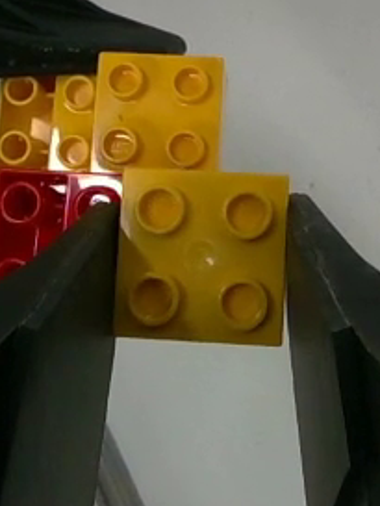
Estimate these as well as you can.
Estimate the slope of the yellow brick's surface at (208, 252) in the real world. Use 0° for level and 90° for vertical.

31°

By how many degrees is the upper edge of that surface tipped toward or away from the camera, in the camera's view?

away from the camera by 4°

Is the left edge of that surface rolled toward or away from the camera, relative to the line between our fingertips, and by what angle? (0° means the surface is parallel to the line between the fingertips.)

away from the camera by 2°

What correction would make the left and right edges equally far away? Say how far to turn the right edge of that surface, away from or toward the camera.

turn it away from the camera by 4°

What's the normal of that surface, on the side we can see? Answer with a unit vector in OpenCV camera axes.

[-0.09, -0.08, -0.99]

